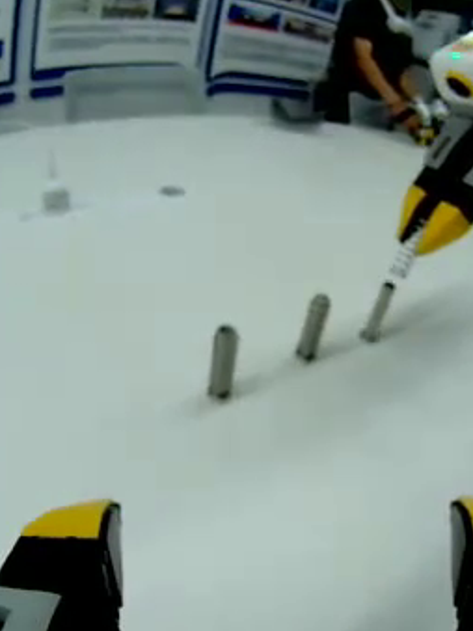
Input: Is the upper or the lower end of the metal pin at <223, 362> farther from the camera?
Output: The lower end.
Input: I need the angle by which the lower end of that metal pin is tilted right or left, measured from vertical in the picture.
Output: 7° left.
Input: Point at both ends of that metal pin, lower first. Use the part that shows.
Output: <219, 399> and <228, 325>
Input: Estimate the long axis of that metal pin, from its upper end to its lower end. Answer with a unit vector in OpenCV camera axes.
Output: (-0.12, 0.79, 0.61)
